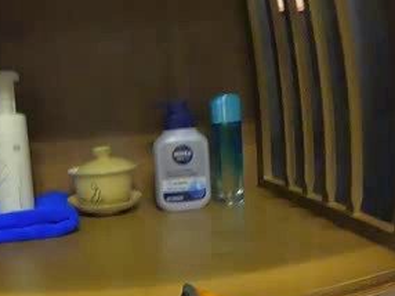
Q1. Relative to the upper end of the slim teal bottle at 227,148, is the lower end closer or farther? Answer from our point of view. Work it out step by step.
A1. Ends: lower 228,205; upper 224,92
Axis, upper to lower (right, down, forward): x=0.05, y=0.98, z=0.19
Result: farther

